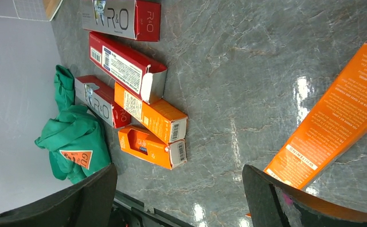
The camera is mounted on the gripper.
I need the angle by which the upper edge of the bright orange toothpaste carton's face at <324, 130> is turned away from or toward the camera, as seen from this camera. toward the camera by 12°
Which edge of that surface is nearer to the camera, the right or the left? the right edge
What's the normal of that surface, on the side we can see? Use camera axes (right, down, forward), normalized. x=-0.75, y=0.16, z=-0.65
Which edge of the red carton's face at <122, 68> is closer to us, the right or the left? the right edge
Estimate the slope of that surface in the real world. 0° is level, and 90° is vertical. 2°
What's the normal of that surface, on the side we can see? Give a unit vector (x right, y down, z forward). x=-0.72, y=0.16, z=-0.68
